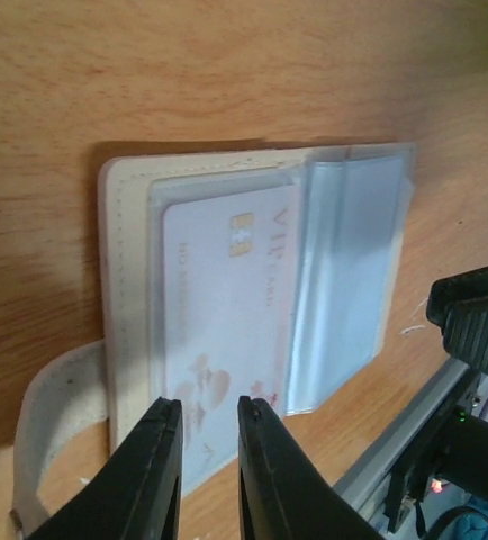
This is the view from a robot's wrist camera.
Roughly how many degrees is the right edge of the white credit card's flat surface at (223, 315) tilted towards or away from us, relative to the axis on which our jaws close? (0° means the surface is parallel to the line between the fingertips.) 45 degrees away.
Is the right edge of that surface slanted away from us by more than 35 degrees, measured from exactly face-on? Yep.
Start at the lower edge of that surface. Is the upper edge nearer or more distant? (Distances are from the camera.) Nearer.
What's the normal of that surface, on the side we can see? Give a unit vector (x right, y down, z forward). x=0.74, y=0.26, z=-0.62
